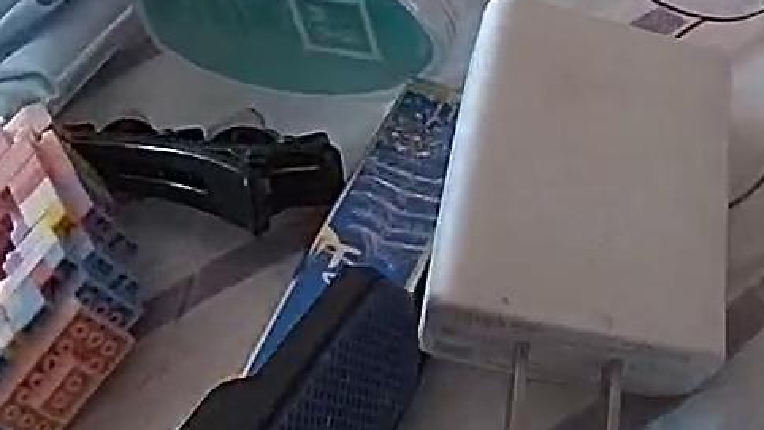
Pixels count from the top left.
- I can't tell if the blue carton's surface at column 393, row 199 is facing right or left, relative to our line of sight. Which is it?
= Left
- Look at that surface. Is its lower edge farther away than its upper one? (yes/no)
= No
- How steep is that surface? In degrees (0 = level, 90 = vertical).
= 3 degrees
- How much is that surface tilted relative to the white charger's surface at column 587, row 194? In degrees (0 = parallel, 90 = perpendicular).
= 26 degrees
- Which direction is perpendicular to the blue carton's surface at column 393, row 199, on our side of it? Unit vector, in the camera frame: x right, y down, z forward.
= x=-0.31, y=-0.56, z=-0.77
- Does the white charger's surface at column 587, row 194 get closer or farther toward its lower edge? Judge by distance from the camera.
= Closer
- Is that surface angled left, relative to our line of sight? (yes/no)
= No
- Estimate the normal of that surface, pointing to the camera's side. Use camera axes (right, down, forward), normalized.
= x=0.10, y=-0.42, z=-0.90
